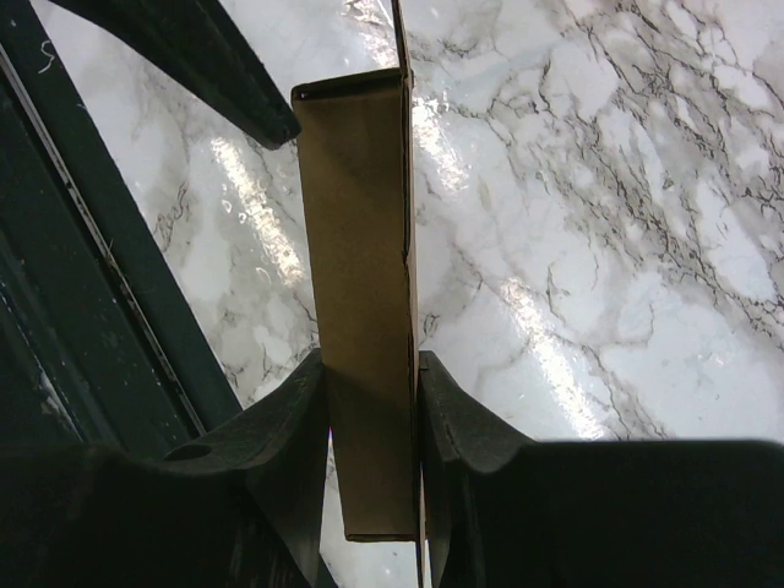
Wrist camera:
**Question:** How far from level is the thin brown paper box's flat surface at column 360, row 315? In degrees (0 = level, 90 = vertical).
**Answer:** 17°.

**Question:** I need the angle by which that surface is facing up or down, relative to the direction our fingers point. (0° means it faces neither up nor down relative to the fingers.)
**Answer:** 29° up.

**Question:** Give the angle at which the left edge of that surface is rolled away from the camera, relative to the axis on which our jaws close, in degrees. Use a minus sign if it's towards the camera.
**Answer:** 6

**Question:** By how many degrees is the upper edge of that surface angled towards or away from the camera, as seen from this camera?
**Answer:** 24° towards.

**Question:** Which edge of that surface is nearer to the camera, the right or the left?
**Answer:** Right.

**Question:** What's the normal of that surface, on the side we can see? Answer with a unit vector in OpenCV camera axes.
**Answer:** x=-0.11, y=0.35, z=-0.93

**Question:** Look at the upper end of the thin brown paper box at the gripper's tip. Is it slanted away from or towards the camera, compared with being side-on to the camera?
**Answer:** Towards.

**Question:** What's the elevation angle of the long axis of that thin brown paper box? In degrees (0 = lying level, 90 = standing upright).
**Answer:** 17°.

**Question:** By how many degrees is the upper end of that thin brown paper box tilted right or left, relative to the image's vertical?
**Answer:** 4° left.

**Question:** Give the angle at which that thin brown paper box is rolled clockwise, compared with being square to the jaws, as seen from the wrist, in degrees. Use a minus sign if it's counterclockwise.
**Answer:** -2

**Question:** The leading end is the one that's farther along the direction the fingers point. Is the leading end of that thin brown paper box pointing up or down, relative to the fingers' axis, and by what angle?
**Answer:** 61° up.

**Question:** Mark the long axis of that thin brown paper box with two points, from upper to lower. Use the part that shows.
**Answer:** column 346, row 1 and column 380, row 542

